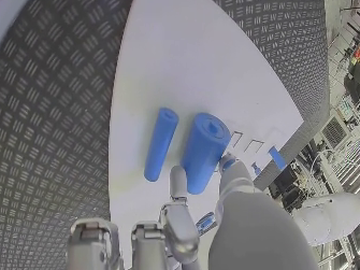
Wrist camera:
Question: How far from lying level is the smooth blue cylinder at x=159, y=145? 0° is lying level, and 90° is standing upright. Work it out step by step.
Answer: Ends: lower x=149, y=181; upper x=170, y=110
Axis, upper to lower (right, down, forward): [-0.39, 0.81, 0.44]
Up: [0.45, 0.60, -0.66]
Result: 1 deg

